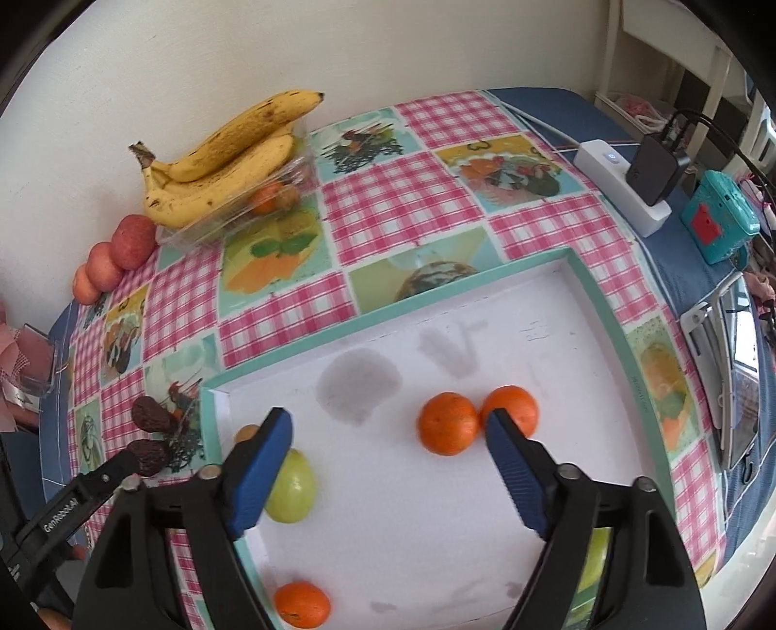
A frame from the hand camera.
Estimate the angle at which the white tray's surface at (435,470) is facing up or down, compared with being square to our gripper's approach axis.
34° up
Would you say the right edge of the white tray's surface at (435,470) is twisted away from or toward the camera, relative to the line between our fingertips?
toward
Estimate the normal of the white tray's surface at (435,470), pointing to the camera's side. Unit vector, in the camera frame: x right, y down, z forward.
[-0.17, -0.39, -0.91]
